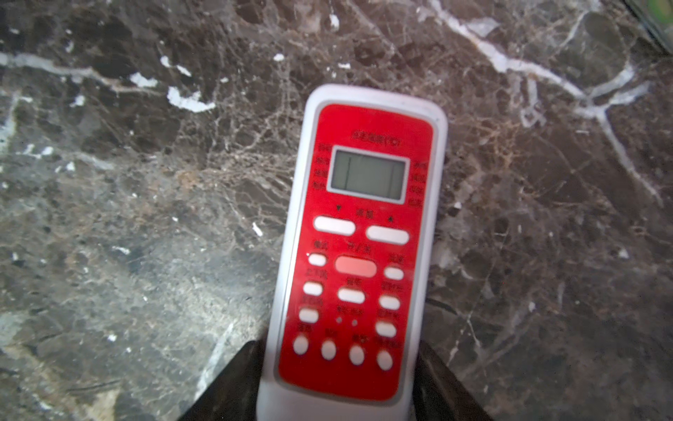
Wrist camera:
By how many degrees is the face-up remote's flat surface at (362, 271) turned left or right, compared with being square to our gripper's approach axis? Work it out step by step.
Normal (right, down, forward): (0.02, -0.09, -1.00)
Fingers: (-0.02, -0.42, 0.91)
Result: 0°.
